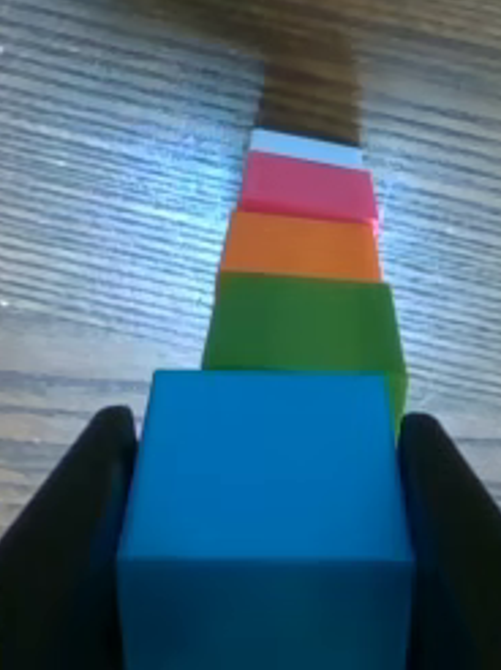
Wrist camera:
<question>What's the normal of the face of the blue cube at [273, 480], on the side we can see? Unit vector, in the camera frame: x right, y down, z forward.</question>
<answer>[0.02, -0.77, -0.63]</answer>
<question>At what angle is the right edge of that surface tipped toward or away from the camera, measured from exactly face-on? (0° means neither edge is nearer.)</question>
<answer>3° away from the camera.</answer>
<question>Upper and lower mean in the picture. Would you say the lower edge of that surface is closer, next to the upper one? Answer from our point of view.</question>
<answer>Yes.</answer>
